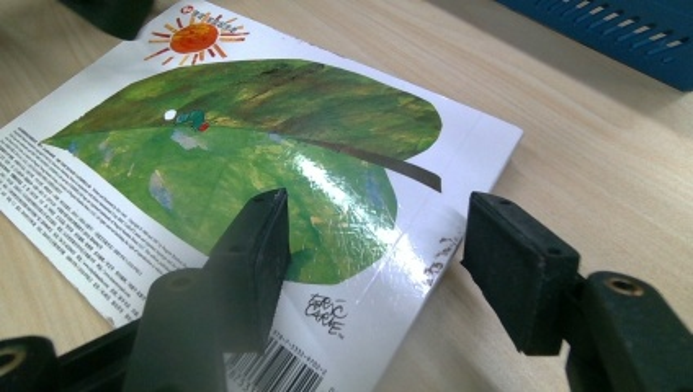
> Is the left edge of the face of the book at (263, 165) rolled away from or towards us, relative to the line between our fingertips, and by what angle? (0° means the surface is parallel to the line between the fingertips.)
6 degrees away from us
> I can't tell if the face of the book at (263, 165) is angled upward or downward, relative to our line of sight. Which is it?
Upward
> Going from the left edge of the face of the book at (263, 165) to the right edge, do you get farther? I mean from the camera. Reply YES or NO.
NO
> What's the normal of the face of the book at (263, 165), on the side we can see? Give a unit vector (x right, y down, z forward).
[-0.10, -0.51, -0.85]
